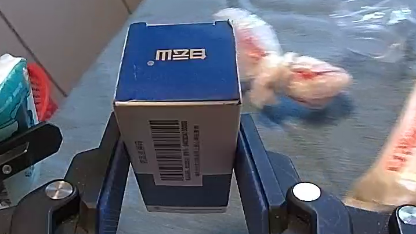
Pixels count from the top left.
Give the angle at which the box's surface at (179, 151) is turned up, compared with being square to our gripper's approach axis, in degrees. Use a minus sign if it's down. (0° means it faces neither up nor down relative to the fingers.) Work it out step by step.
Normal (right, down, forward): (0.03, 0.79, -0.61)
Fingers: (-0.08, -0.48, 0.87)
Result: -24
